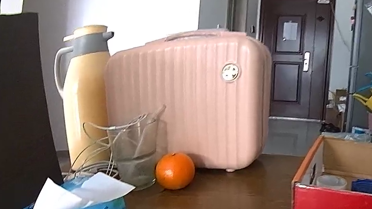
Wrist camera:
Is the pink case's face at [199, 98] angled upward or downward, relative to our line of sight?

Down

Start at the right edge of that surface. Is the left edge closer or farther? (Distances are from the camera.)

Farther

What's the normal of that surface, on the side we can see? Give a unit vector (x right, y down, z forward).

x=-0.38, y=0.16, z=-0.91

